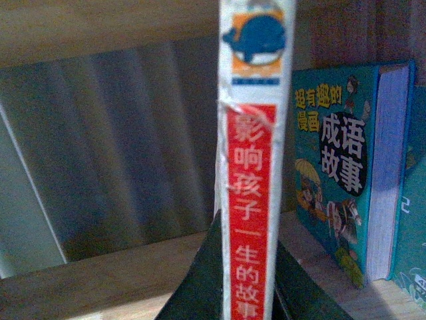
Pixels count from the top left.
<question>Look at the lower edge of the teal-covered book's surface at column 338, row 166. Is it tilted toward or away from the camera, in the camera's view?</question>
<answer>Away</answer>
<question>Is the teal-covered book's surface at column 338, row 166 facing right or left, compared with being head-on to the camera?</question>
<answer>Left</answer>
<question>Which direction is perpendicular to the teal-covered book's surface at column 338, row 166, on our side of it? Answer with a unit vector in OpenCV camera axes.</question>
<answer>[-0.98, 0.17, -0.10]</answer>
